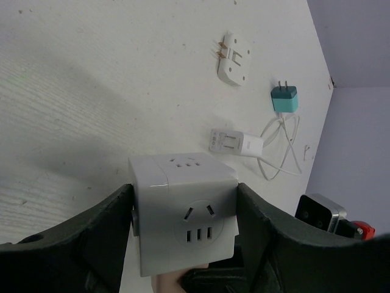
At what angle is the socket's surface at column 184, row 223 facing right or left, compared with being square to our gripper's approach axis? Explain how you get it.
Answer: Normal (right, down, forward): [0.31, 0.20, -0.93]
Fingers: [0.00, -0.74, 0.67]
Result: right by 22 degrees
